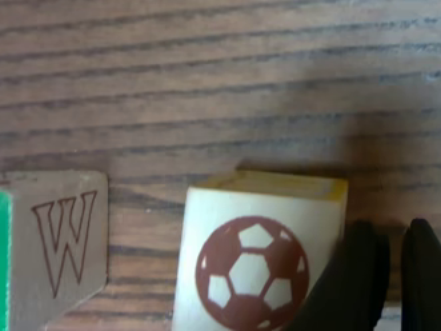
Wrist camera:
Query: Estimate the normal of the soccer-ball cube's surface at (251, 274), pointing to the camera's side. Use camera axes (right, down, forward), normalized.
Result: (-0.38, 0.01, -0.92)
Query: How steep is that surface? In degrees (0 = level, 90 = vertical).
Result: 6 degrees.
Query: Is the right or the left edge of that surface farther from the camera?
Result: Left.
